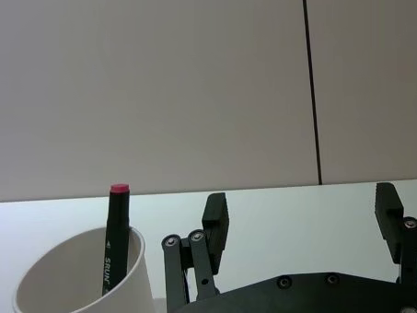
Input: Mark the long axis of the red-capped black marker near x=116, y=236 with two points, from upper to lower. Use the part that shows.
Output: x=120, y=184 and x=113, y=293
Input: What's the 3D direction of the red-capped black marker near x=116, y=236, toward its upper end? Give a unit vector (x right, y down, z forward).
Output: [0.03, -0.99, -0.10]
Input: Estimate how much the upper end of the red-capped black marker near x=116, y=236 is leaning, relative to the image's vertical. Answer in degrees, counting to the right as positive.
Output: 4
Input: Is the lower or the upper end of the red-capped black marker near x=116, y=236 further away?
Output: the lower end
